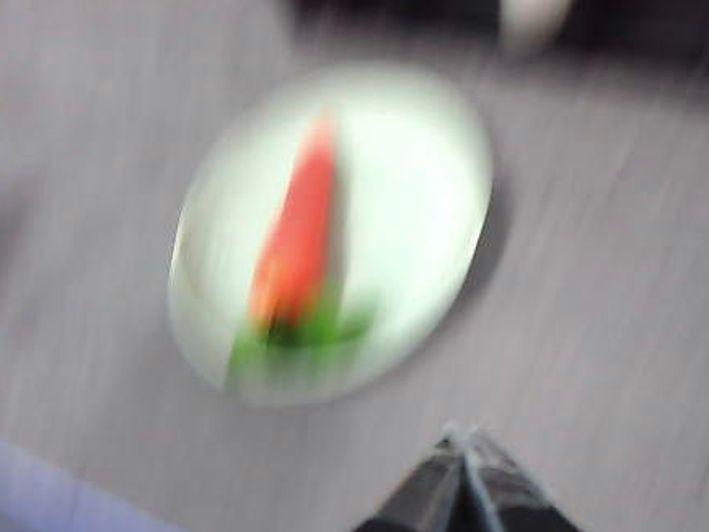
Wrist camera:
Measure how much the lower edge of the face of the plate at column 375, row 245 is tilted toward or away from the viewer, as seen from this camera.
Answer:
35° toward the viewer
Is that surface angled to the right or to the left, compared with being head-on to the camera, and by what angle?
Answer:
21° to the left
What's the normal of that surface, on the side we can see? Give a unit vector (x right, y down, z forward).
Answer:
x=-0.32, y=-0.53, z=-0.79
